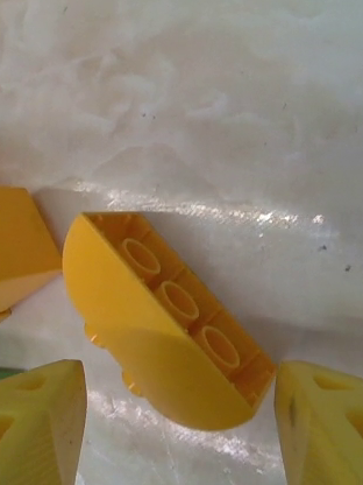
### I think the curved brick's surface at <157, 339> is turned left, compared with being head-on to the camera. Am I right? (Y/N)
Y

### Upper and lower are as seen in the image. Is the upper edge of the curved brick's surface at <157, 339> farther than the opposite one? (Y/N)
N

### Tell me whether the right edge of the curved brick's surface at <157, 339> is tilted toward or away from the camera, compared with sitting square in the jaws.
toward

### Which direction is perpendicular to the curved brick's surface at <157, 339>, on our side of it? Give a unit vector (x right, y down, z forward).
x=-0.40, y=0.14, z=-0.91

